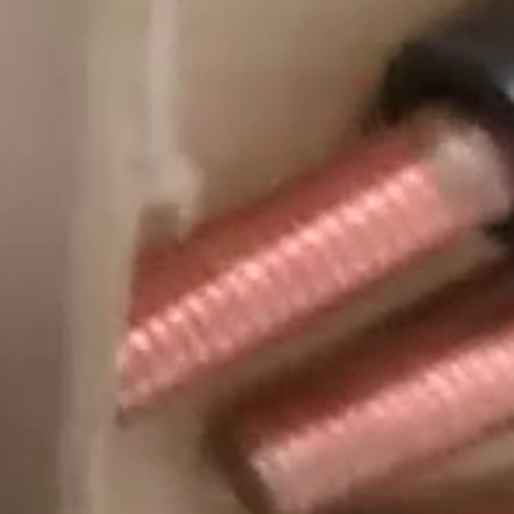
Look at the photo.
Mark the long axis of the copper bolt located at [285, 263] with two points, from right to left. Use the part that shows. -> [495, 139] and [93, 374]
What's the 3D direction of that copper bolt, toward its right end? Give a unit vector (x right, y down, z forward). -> [0.82, -0.55, 0.16]
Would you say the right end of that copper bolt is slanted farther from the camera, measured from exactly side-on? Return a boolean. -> true
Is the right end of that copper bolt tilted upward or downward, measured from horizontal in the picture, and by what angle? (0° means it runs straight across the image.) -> 30° up
